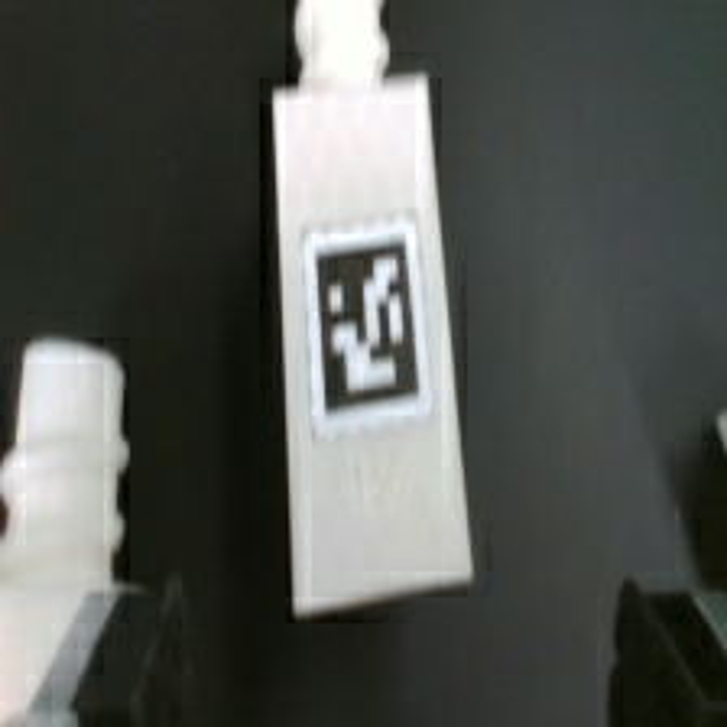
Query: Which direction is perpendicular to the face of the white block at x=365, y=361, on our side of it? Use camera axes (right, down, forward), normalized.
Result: x=0.05, y=-0.34, z=-0.94
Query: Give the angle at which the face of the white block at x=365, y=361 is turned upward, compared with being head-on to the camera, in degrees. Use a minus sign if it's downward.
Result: 20
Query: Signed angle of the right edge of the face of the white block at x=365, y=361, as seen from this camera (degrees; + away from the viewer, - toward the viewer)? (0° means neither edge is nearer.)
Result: 3
